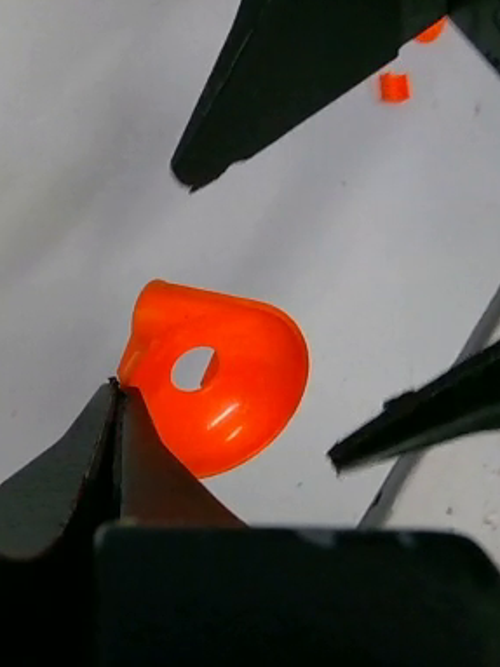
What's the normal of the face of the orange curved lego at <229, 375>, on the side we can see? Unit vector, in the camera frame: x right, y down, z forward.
[0.41, 0.40, -0.82]
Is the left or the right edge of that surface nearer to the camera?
left
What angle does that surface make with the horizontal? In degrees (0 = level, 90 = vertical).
27 degrees
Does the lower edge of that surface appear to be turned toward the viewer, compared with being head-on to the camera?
no
